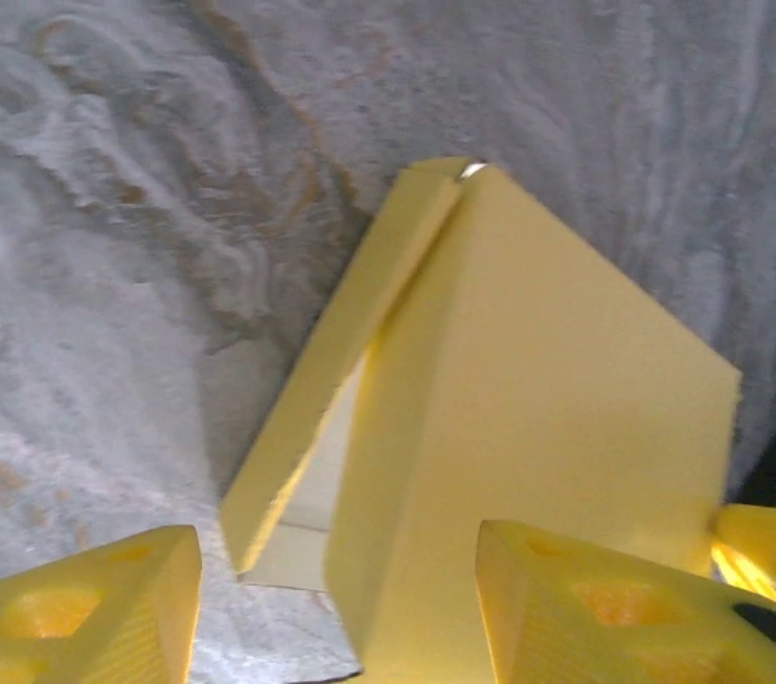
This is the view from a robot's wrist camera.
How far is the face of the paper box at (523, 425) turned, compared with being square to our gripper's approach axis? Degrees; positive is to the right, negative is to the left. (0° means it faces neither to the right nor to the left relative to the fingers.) 38
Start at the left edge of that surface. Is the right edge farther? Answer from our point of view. yes
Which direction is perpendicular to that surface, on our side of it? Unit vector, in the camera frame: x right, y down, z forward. [0.66, 0.02, -0.75]
